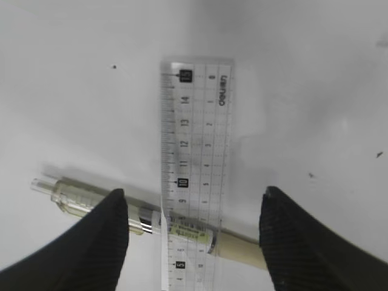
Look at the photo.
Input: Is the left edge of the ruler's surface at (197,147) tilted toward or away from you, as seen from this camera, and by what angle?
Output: 4° away from me.
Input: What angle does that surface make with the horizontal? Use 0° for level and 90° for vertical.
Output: 1°.
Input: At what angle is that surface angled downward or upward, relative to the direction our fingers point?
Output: 6° downward.
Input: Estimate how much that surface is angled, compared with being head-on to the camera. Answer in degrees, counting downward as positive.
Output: 33
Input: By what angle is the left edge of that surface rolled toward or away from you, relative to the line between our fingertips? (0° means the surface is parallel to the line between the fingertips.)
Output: 5° away from me.
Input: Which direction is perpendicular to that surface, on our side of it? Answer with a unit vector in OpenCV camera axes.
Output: (-0.07, 0.54, -0.84)
